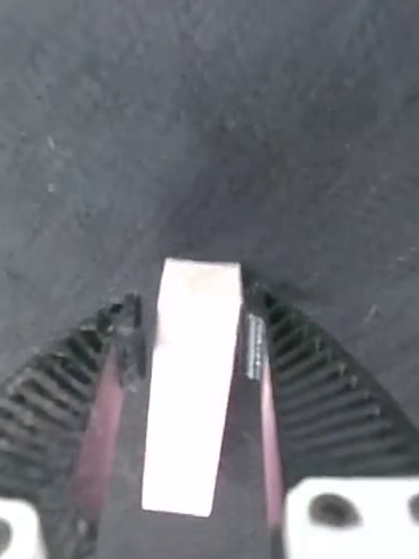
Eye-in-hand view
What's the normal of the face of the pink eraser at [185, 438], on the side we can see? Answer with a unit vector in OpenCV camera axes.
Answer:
(-0.06, 0.52, -0.85)
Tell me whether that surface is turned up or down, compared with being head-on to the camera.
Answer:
down
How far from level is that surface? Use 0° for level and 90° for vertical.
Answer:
2°
